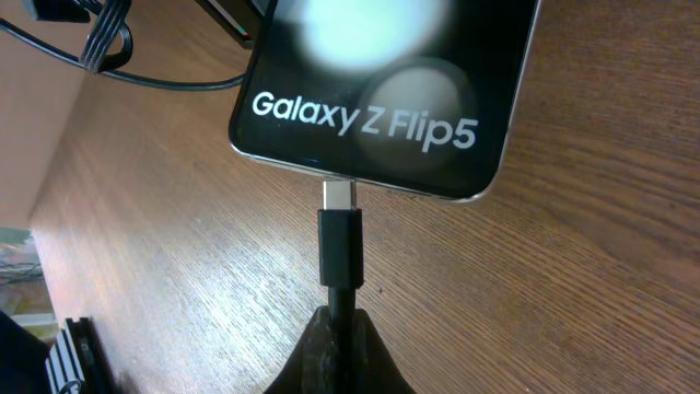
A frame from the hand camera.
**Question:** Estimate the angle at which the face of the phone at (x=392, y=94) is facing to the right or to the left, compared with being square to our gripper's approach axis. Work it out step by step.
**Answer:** Normal (right, down, forward): (-0.30, -0.16, -0.94)
Fingers: (0.00, -0.42, 0.91)
Result: left by 21 deg

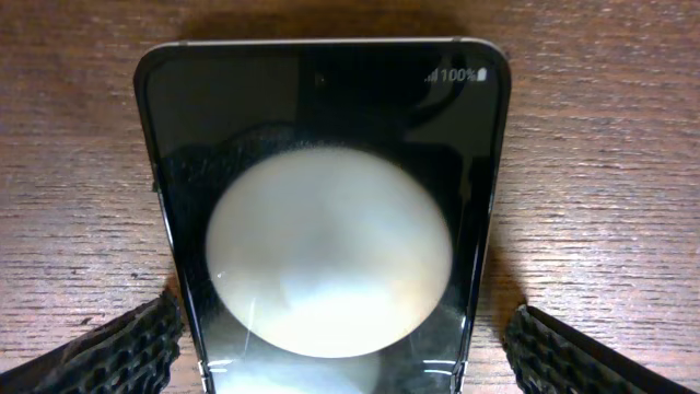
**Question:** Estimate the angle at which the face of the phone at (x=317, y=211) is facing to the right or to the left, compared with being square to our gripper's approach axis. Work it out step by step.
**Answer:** Normal (right, down, forward): (0.00, 0.34, -0.94)
Fingers: (0.01, -0.44, 0.90)
Result: 0 deg

